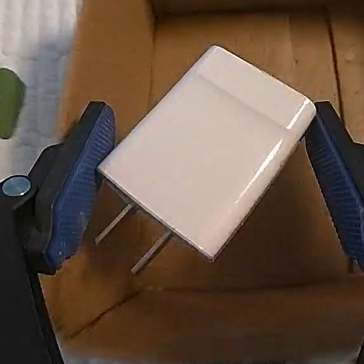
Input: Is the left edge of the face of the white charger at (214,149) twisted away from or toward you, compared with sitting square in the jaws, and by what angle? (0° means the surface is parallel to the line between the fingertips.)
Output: 1 degree toward.
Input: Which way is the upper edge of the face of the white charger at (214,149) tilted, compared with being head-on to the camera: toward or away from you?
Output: Away.
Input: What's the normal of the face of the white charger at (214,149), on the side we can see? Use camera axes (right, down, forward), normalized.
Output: [-0.03, -0.22, -0.98]
